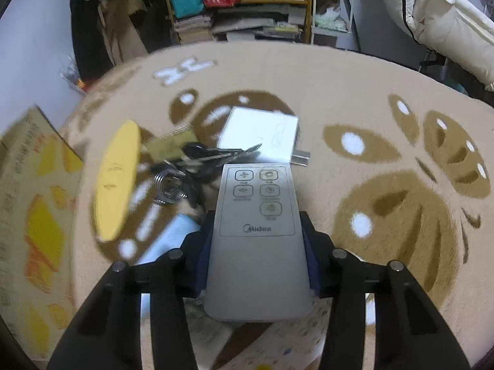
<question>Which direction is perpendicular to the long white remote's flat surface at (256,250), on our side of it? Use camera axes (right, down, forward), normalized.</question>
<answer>x=-0.11, y=-0.68, z=-0.73</answer>
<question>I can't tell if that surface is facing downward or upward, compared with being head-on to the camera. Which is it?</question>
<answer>Up</answer>
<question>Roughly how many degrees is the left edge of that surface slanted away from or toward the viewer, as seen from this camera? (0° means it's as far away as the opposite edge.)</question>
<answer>5° away</answer>
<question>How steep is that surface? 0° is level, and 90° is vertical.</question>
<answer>16°</answer>
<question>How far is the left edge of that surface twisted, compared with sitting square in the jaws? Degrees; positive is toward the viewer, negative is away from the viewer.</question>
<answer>-4</answer>
